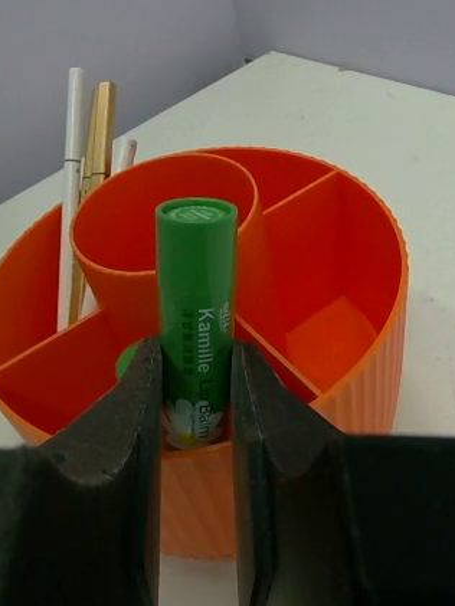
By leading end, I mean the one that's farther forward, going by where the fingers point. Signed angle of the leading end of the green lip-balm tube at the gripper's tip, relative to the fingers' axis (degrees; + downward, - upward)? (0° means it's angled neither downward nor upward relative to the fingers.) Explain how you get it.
Ends: upper (x=198, y=199); lower (x=192, y=448)
Axis, lower to upper (right, down, forward): (0.04, -0.91, -0.42)
Fingers: (-0.04, -0.78, 0.62)
Result: -63
